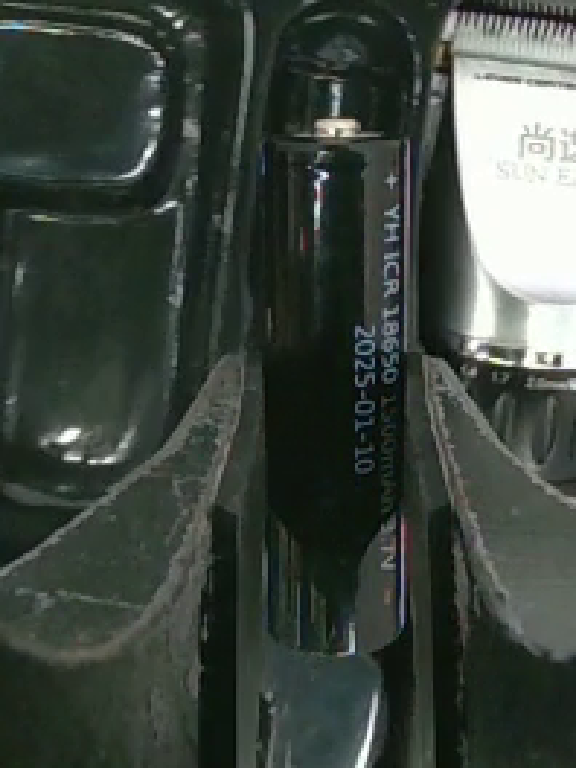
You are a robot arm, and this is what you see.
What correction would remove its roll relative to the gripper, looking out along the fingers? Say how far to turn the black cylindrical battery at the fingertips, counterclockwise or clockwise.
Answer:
turn it counterclockwise by 2 degrees
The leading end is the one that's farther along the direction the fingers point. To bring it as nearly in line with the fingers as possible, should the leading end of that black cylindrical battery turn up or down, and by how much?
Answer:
turn it down by 52 degrees
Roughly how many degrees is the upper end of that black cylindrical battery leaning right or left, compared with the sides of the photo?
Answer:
right by 1 degree
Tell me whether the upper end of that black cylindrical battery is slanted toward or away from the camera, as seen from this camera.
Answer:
toward the camera
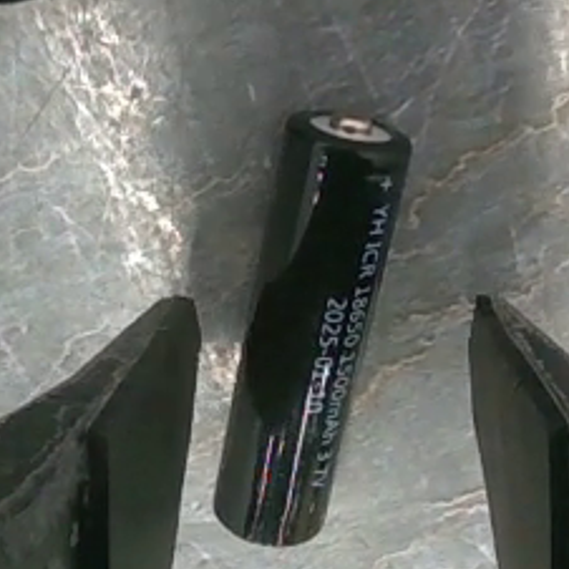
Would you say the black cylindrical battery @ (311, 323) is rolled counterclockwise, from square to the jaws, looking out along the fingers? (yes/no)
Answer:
no
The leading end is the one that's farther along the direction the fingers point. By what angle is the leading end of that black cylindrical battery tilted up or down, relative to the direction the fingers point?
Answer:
up by 57 degrees
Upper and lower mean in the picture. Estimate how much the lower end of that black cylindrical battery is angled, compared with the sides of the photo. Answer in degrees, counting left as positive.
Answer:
12
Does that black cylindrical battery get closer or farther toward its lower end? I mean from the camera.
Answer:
farther
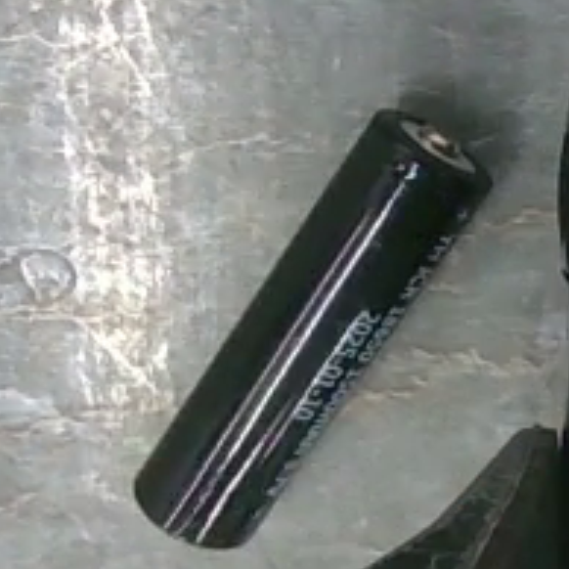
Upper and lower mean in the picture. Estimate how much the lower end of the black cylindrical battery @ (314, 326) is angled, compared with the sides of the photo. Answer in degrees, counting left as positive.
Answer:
33
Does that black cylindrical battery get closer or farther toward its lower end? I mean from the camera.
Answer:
farther
